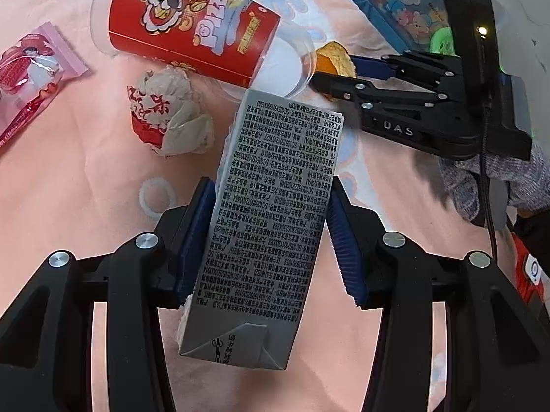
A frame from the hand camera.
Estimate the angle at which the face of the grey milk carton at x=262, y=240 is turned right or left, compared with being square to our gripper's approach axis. 5° right
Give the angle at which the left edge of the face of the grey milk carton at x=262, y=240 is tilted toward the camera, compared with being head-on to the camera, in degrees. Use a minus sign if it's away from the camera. 4
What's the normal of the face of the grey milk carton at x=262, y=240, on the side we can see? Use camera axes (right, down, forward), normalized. (0.11, -0.08, -0.99)
